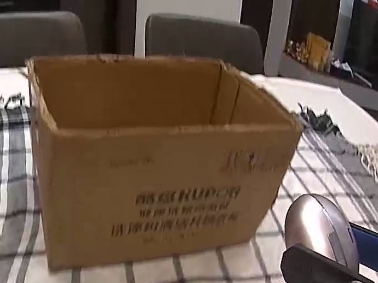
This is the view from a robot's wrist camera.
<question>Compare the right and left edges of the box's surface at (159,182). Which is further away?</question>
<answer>the right edge</answer>
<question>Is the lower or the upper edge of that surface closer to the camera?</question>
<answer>the upper edge</answer>
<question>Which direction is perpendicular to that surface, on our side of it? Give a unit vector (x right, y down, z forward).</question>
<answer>(0.42, 0.55, -0.72)</answer>
